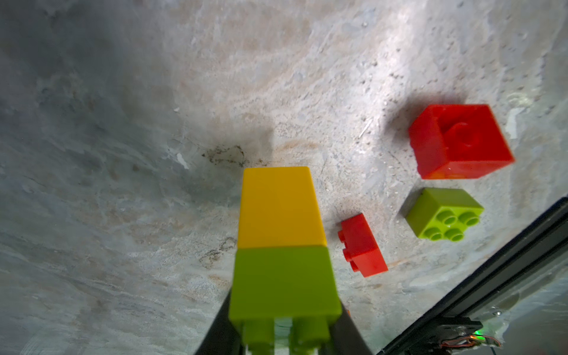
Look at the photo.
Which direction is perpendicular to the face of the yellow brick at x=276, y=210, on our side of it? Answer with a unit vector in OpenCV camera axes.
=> x=0.01, y=-0.73, z=-0.68
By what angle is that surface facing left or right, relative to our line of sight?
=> Left by 1°
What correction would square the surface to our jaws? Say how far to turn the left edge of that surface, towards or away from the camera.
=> 0°
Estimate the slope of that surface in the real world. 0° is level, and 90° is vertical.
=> 85°
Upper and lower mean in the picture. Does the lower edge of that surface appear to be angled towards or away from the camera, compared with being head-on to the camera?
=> Towards the camera
